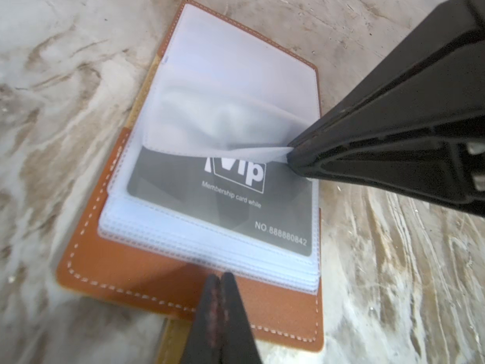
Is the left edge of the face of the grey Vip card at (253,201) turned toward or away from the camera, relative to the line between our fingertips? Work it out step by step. Normal (right, down, forward): x=0.46, y=-0.29, z=-0.84
Line between the fingertips: x=1.00, y=-0.01, z=0.10
Result: Toward the camera
